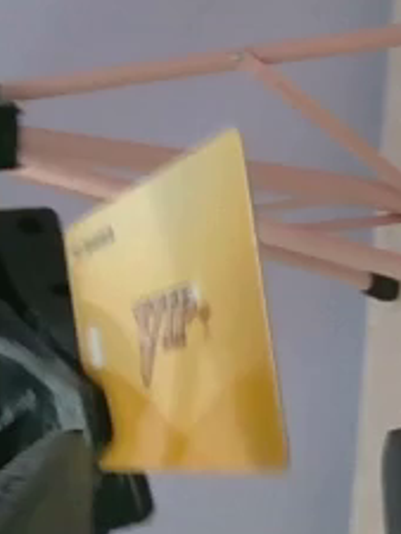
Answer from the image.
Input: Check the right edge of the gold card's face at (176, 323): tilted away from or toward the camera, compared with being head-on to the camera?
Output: toward the camera
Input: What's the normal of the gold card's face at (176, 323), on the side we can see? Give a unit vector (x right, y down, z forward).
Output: (-0.89, 0.04, -0.46)
